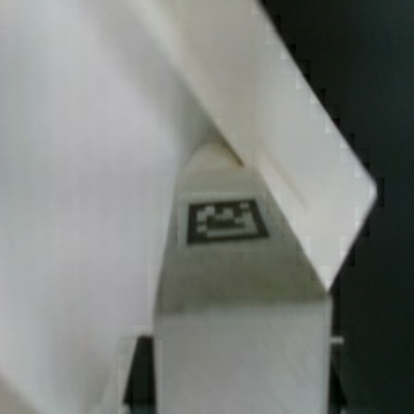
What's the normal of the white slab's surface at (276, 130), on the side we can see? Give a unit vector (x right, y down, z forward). (0.02, 0.27, -0.96)
